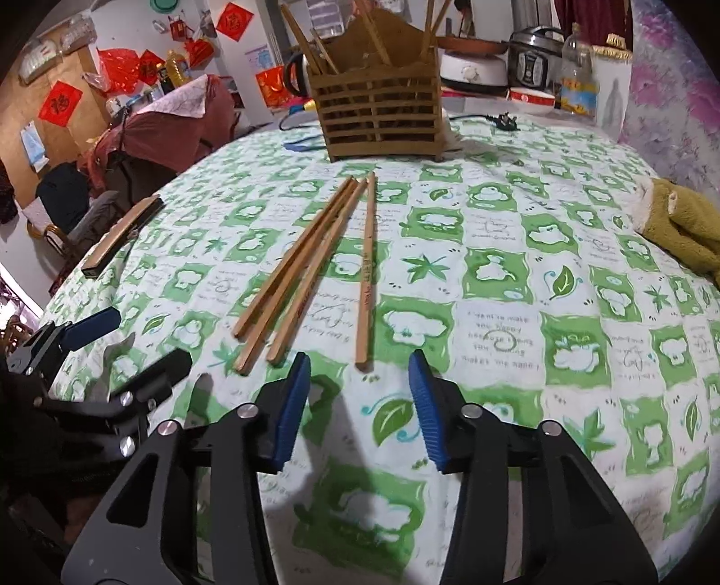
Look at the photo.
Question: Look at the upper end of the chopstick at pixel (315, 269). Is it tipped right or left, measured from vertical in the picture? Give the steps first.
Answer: Ends: upper (365, 178); lower (270, 363)
Result: right

